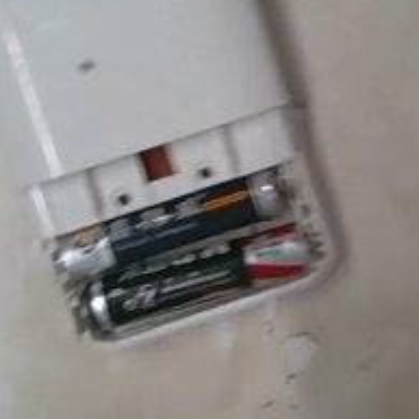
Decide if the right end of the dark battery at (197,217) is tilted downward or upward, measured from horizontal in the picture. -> Upward.
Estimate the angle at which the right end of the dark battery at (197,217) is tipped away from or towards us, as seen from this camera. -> 4° towards us.
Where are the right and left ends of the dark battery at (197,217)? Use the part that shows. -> (281,189) and (110,247)
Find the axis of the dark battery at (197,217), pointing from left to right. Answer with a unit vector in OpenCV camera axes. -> [0.95, -0.32, -0.05]
